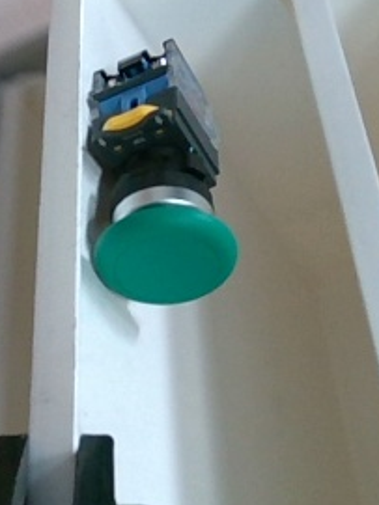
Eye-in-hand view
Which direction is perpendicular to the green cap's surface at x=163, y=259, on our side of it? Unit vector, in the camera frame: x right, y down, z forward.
[0.07, 0.70, -0.71]
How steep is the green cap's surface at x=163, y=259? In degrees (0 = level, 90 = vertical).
84 deg
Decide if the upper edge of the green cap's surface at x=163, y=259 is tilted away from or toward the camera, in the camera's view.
Toward
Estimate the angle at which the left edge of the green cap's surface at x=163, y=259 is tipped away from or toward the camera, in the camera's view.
4 deg toward
